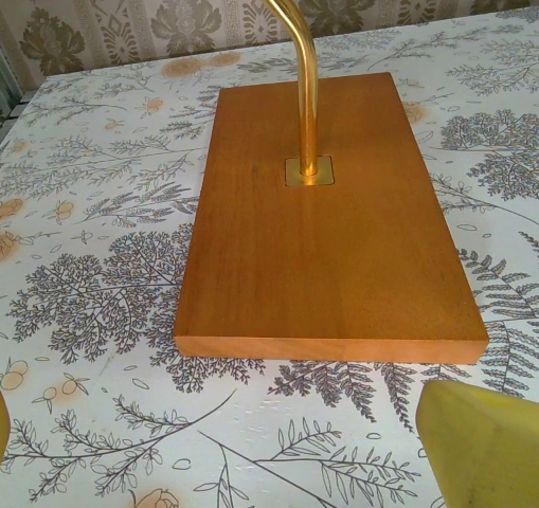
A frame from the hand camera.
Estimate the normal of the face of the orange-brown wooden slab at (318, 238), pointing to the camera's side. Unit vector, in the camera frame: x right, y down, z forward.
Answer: x=-0.05, y=-0.66, z=-0.75
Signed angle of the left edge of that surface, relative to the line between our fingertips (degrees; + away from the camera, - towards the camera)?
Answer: 9
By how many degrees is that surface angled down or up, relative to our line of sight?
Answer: Up by 43°
